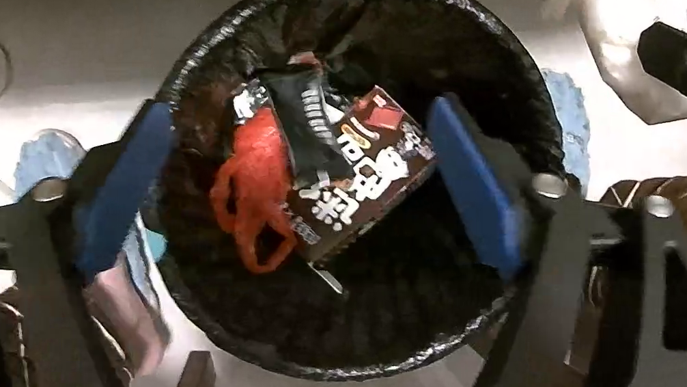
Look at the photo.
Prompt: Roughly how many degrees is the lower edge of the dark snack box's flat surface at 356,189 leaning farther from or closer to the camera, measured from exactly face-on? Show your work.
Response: Normal (right, down, forward): (0.12, 0.25, -0.96)
Result: 14° farther.

